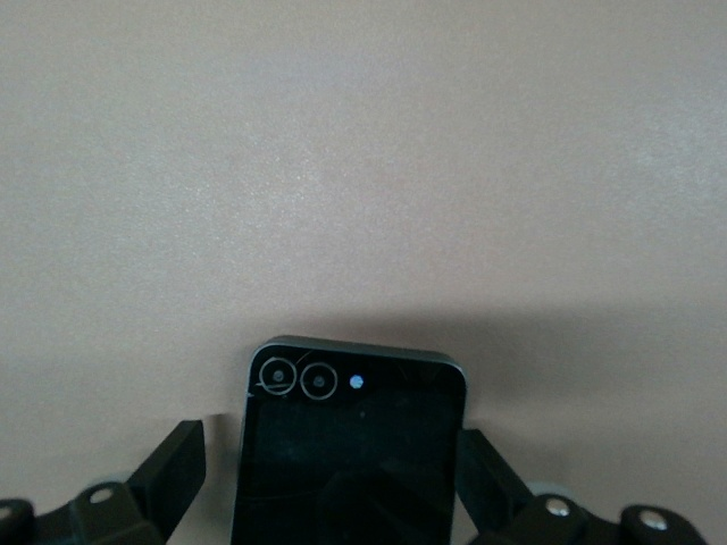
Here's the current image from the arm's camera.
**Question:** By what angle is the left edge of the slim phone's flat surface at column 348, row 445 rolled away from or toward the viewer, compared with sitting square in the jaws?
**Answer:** 0 degrees

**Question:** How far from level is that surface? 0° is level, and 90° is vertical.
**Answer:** 1 degree

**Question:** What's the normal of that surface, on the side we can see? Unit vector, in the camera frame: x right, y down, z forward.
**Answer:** (0.01, 0.01, -1.00)

